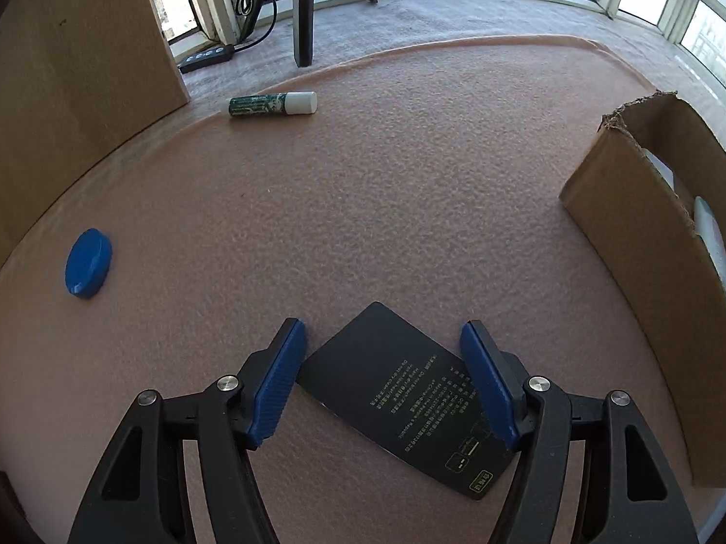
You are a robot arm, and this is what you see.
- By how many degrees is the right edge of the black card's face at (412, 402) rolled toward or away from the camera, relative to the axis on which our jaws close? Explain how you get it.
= Normal (right, down, forward): [-0.07, -0.36, -0.93]
Line between the fingertips: [1.00, 0.01, -0.05]
Result: Toward the camera by 1°.
